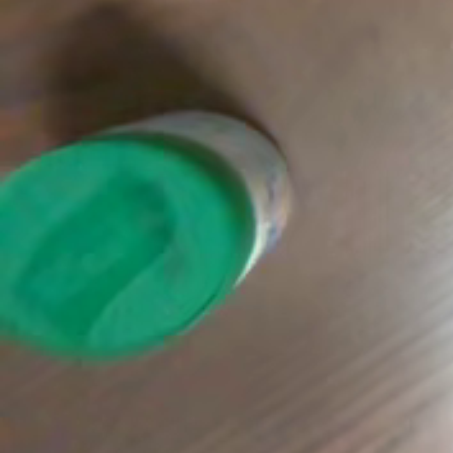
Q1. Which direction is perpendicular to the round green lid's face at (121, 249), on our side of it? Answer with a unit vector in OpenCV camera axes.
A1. x=-0.24, y=0.17, z=-0.96

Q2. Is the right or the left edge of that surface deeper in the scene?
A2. left

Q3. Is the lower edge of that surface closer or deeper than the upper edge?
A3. deeper

